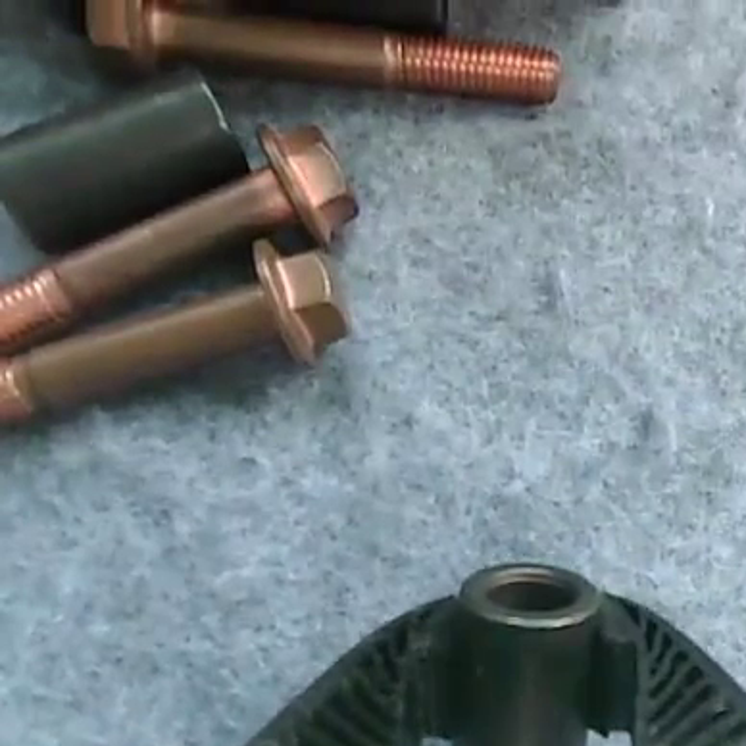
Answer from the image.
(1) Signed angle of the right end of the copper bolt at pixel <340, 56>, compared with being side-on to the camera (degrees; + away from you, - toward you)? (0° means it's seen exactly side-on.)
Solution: -2
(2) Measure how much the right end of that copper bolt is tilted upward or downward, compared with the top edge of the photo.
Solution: 5° down
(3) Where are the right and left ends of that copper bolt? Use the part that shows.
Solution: <559, 77> and <90, 34>
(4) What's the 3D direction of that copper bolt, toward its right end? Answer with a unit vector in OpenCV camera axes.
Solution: [1.00, 0.00, -0.01]
